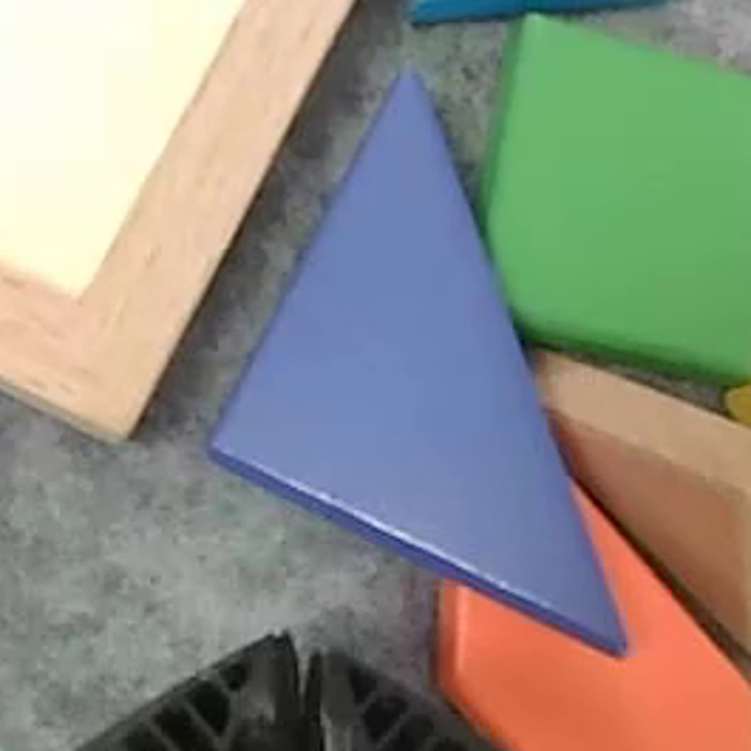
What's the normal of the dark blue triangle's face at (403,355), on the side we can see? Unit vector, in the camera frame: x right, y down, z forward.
[-0.04, -0.19, -0.98]
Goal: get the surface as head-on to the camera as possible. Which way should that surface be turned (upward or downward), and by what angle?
turn it 12° downward
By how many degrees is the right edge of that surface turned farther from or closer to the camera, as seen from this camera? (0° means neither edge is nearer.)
1° closer to the camera
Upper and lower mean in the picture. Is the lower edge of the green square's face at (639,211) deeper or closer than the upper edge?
closer
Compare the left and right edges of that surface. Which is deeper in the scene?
the right edge
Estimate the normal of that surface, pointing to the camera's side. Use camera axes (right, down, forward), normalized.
[0.18, -0.15, -0.97]
